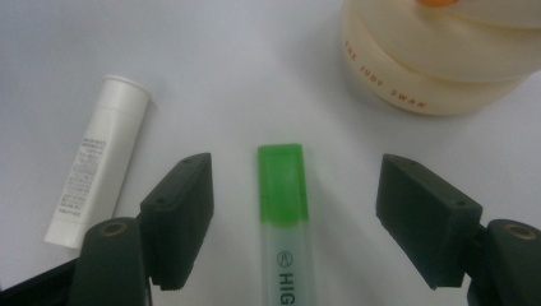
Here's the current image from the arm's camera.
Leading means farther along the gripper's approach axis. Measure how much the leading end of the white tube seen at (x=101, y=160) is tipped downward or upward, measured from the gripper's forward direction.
59° up
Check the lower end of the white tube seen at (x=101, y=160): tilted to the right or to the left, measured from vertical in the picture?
left
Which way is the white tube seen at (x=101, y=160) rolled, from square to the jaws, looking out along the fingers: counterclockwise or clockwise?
CW
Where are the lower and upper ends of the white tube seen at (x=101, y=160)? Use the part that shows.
(x=69, y=247) and (x=130, y=81)
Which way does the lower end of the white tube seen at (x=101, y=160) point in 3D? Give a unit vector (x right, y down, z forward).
(-0.22, 0.95, -0.23)
